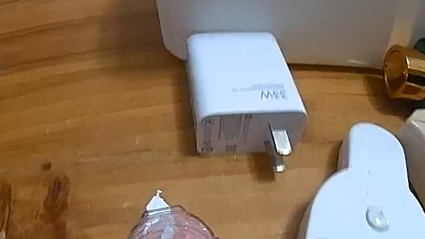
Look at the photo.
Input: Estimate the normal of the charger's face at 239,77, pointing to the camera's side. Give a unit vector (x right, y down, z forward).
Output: x=0.04, y=-0.66, z=-0.75
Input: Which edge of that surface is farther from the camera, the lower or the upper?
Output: Upper
